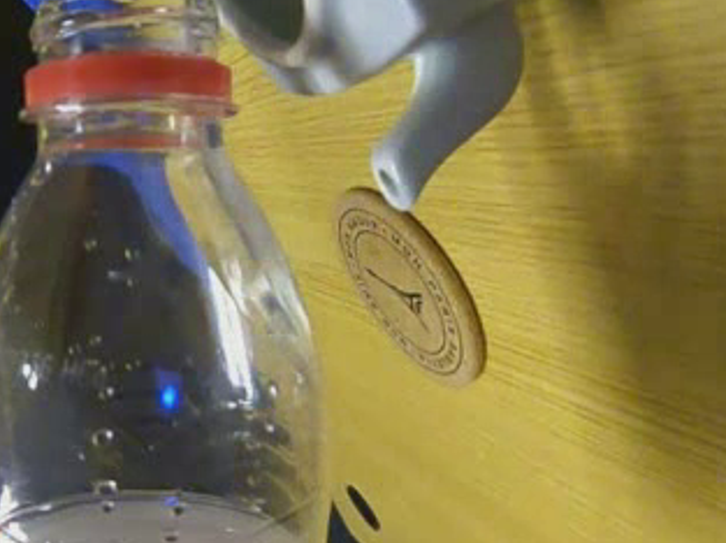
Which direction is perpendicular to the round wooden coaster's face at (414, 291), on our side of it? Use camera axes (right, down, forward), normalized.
x=-0.80, y=0.49, z=-0.34

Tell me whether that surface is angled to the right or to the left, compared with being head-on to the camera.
To the left

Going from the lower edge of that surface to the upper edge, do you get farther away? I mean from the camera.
No

